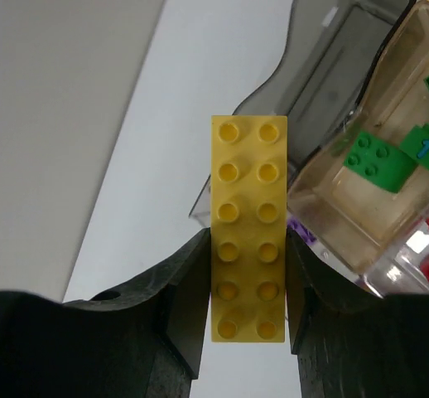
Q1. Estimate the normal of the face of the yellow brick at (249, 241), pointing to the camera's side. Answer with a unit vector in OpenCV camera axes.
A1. [-0.12, 0.06, -0.99]

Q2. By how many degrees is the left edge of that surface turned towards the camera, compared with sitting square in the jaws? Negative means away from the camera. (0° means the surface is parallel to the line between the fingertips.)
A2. 2

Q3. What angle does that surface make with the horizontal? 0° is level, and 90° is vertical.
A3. 37°

